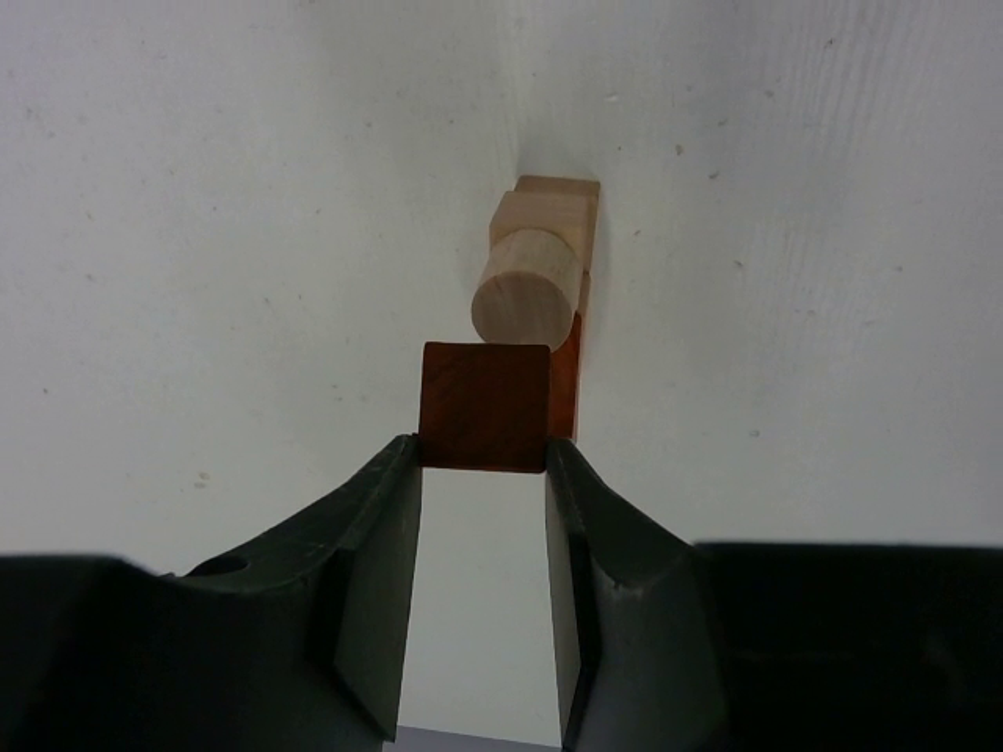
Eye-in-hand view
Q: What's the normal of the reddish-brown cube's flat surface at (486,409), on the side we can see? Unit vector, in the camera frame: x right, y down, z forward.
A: [-0.08, -0.07, -0.99]
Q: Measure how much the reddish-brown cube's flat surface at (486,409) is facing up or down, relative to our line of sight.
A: 1° up
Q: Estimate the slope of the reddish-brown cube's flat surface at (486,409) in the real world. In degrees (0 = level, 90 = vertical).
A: 40°
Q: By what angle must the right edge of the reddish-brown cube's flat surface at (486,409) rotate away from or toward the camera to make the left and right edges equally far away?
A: turn it 6° away from the camera
